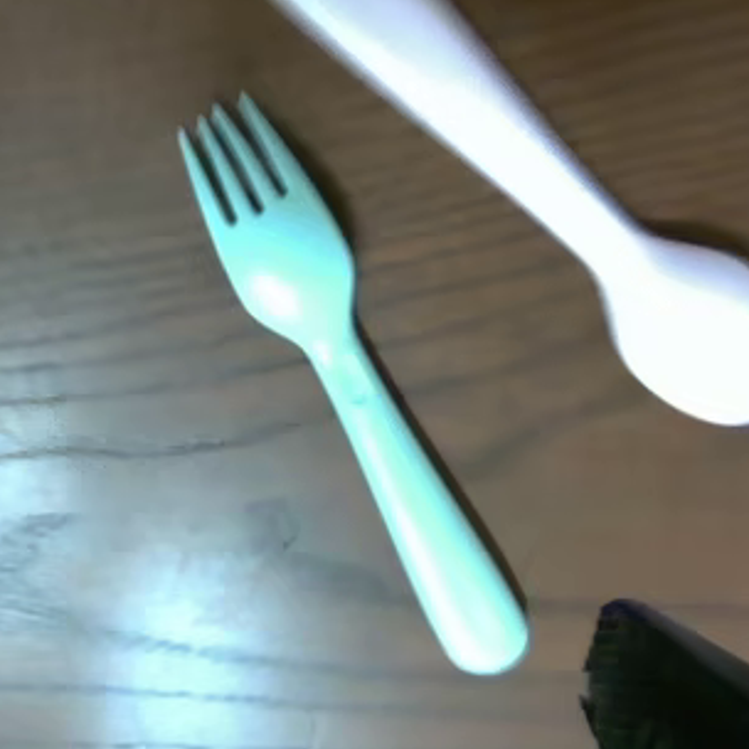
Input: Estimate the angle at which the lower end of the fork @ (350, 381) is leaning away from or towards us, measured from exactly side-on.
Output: away by 29 degrees
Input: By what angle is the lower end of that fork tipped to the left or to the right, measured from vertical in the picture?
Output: right by 28 degrees
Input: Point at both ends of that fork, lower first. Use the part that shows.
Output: (503, 670) and (206, 112)
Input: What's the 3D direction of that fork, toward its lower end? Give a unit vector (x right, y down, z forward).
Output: x=0.41, y=0.81, z=0.42
